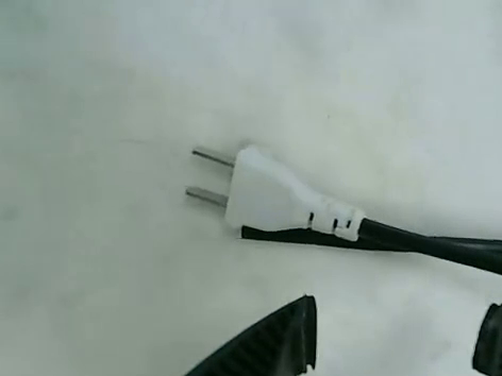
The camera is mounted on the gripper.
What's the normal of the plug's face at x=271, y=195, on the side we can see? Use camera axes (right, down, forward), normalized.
x=-0.26, y=0.24, z=-0.94
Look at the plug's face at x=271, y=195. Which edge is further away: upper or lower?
The lower edge.
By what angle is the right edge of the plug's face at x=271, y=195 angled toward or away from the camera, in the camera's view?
13 degrees toward the camera.
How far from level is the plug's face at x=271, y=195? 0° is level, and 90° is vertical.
3 degrees.
